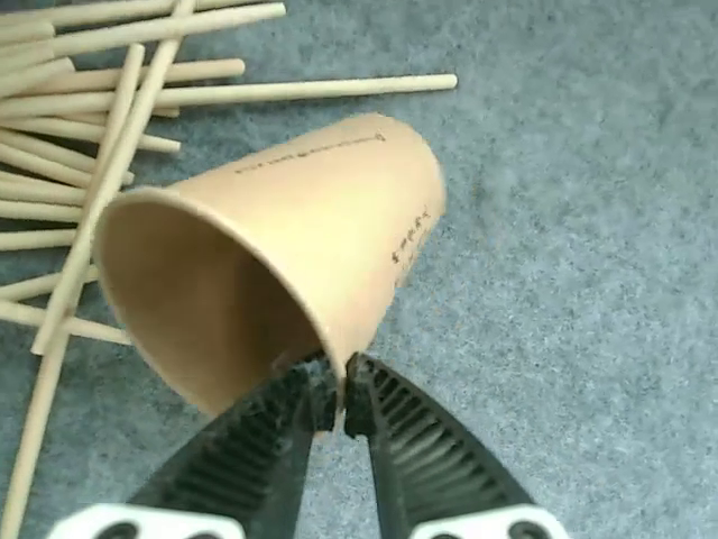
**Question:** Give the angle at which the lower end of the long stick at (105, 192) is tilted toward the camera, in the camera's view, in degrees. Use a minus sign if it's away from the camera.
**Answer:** 12

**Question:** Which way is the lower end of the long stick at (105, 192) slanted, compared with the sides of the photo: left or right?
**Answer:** left

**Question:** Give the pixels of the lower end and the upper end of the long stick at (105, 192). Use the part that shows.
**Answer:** (36, 354) and (172, 36)

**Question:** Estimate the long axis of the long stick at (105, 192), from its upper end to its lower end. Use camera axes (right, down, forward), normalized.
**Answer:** (-0.28, 0.94, -0.21)

